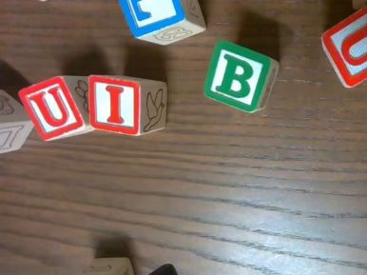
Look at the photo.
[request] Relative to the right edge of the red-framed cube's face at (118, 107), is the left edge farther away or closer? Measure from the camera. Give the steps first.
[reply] Normal (right, down, forward): [-0.42, 0.17, -0.89]
Result: farther away
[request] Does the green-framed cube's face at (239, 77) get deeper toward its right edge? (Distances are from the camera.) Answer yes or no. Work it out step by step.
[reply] Normal (right, down, forward): [-0.42, 0.17, -0.89]
Result: no
